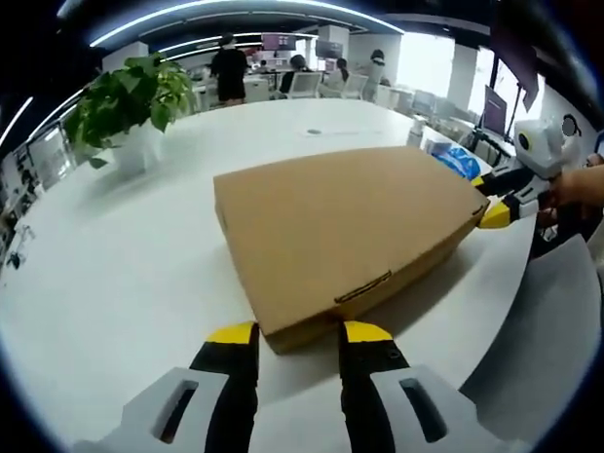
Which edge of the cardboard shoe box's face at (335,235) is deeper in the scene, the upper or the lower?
upper
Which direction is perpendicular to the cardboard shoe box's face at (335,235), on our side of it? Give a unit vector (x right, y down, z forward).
(0.05, -0.69, -0.72)
